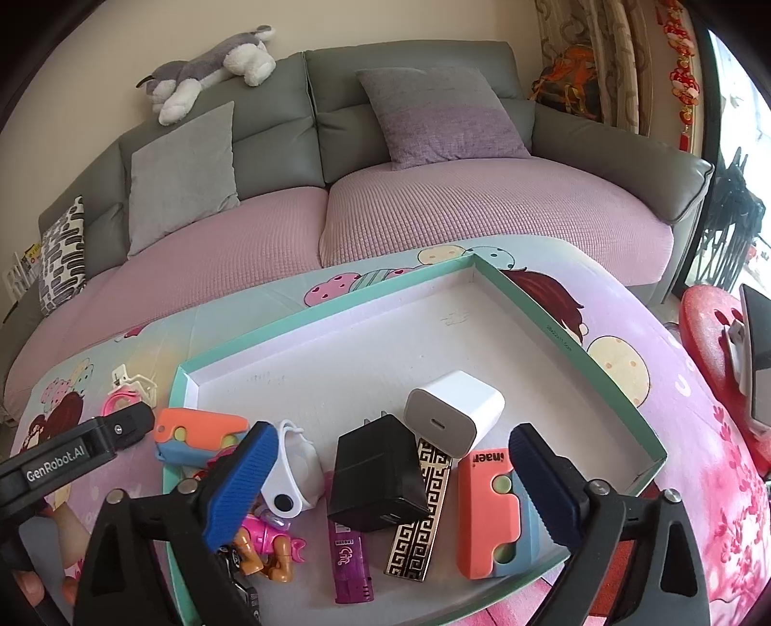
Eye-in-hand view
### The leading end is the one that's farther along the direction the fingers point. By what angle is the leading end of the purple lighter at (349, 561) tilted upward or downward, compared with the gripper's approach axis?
Upward by 33 degrees

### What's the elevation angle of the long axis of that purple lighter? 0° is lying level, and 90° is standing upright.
4 degrees

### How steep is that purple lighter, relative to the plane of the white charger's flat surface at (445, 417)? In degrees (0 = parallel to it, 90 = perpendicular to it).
30 degrees

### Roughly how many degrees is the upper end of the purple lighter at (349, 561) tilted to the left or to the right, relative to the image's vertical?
To the left by 11 degrees

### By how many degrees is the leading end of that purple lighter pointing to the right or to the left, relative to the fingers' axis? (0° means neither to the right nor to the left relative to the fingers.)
To the left by 14 degrees

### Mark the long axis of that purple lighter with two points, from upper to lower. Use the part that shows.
(342, 518) and (358, 603)

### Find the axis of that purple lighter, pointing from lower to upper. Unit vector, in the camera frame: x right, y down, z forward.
[-0.19, -0.67, 0.72]

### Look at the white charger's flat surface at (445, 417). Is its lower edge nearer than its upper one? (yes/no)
No

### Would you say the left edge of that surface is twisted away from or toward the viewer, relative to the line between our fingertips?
Away from the viewer

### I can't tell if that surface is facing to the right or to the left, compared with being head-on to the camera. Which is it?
To the left

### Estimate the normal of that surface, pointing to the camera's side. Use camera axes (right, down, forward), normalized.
[-0.63, 0.11, -0.77]

